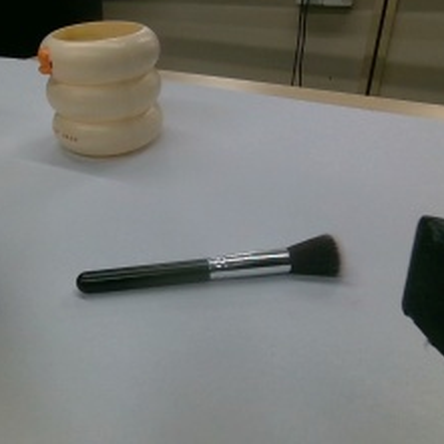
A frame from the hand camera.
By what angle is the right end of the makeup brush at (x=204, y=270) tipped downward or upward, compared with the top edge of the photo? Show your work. Ends: right (x=339, y=255); left (x=77, y=283)
Result: 6 degrees upward.
